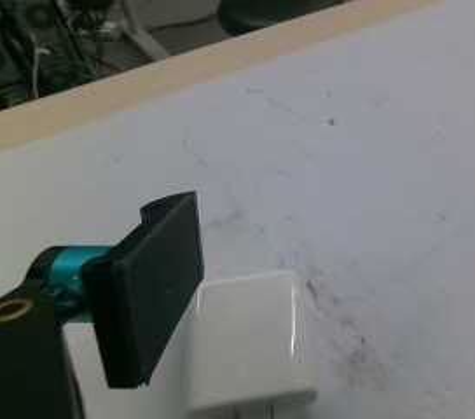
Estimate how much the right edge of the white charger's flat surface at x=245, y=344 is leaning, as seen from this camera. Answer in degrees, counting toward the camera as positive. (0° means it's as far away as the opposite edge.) 6
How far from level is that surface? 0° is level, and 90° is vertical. 2 degrees
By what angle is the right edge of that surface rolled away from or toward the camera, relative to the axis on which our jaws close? away by 2 degrees
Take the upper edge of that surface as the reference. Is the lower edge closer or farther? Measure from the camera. closer
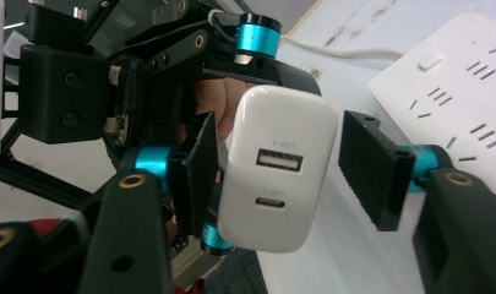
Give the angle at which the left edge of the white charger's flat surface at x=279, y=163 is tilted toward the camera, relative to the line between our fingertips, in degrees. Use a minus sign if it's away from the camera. 1
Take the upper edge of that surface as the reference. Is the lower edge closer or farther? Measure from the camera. farther
